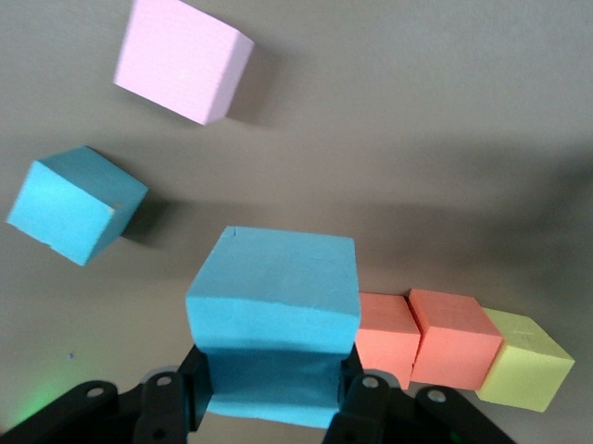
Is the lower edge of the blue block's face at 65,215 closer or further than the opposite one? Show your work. Normal (right, down, forward): (-0.02, 0.36, -0.93)
Result: Further
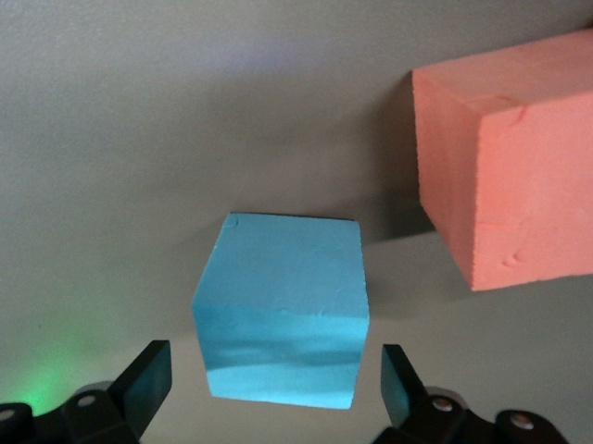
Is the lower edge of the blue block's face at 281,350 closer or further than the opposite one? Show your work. Normal (right, down, forward): (-0.06, 0.54, -0.84)
Result: Further
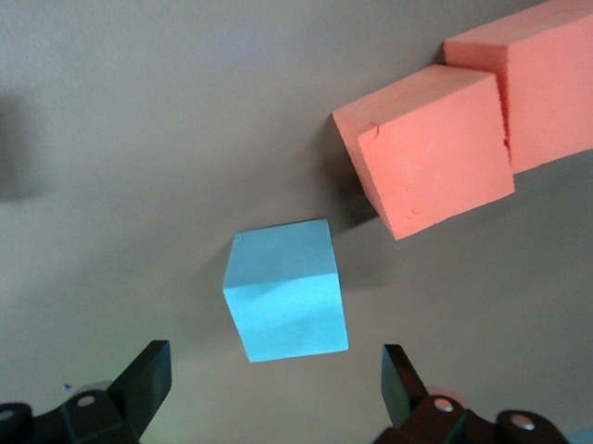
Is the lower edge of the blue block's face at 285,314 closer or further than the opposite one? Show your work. Normal (right, down, forward): (0.02, 0.48, -0.88)
Result: Further
